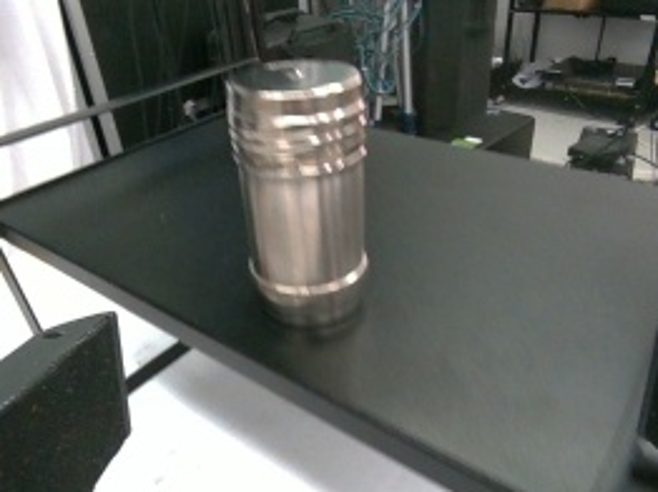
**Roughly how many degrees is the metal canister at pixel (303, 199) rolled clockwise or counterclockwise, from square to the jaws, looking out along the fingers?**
2° CCW.

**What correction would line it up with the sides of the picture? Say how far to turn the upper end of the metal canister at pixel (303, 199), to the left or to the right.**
Turn it 3° right.

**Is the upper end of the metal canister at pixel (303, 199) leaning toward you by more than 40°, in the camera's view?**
No.

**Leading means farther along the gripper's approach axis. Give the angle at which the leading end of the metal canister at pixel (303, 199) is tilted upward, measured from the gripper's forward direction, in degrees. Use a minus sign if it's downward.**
-73

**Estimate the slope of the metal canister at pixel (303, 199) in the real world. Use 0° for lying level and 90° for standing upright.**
88°.

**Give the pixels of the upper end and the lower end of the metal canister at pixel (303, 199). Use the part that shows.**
(295, 59) and (311, 328)

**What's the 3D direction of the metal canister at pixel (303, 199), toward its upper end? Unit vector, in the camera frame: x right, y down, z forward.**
x=-0.03, y=-0.87, z=-0.49

